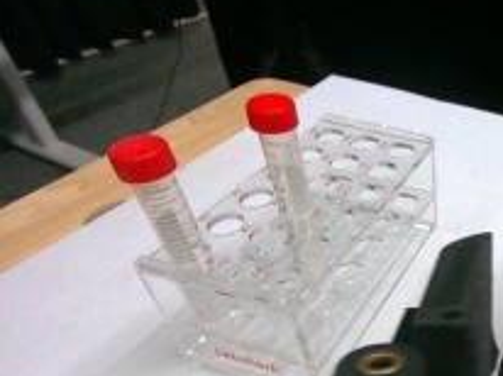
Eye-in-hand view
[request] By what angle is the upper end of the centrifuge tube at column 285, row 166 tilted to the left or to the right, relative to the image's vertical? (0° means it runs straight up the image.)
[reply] Left by 14°.
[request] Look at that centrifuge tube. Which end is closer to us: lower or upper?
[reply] Upper.
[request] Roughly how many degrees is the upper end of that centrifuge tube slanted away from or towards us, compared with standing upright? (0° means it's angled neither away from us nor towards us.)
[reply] Towards by 2°.
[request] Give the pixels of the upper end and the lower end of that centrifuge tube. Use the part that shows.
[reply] column 267, row 93 and column 303, row 235
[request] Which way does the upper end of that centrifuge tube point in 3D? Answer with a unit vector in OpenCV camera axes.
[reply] [-0.21, -0.80, -0.57]
